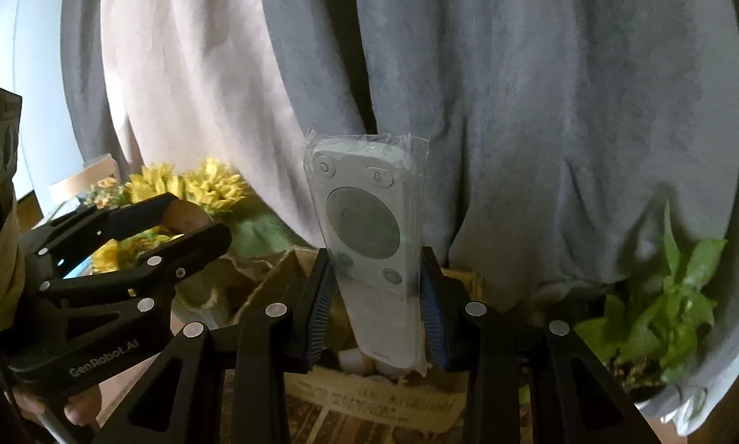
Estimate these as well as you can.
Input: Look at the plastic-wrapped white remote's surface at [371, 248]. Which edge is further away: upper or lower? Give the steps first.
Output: Normal (right, down, forward): x=-0.39, y=0.58, z=-0.72
Result: lower
